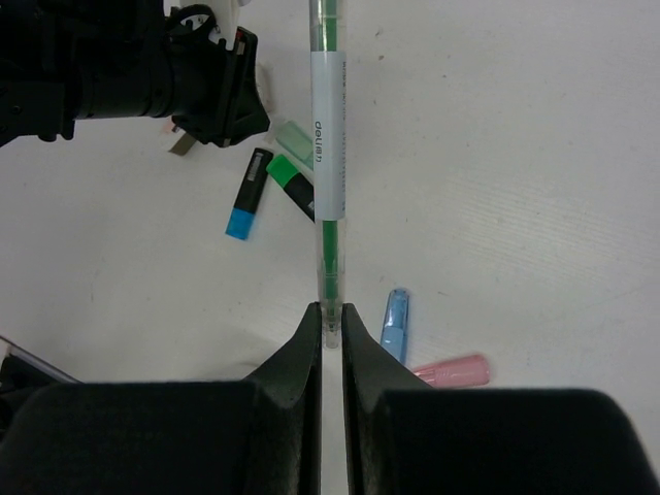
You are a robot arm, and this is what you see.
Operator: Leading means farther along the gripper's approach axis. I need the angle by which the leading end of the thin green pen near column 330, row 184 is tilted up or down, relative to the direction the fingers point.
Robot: Up by 63 degrees
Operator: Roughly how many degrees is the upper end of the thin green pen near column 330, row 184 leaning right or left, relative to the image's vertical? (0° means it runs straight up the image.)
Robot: Left by 1 degree
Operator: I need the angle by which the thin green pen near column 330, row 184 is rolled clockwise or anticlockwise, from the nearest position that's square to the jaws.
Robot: Anticlockwise by 1 degree
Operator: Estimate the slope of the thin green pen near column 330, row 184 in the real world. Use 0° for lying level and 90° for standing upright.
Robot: 24 degrees
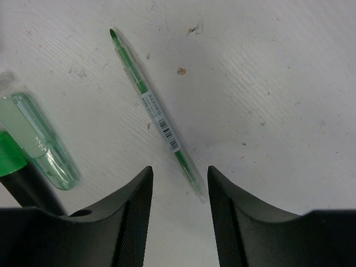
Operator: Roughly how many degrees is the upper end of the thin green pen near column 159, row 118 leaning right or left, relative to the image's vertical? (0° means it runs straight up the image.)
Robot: Left by 30 degrees
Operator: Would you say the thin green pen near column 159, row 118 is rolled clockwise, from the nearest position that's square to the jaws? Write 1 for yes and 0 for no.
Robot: 0
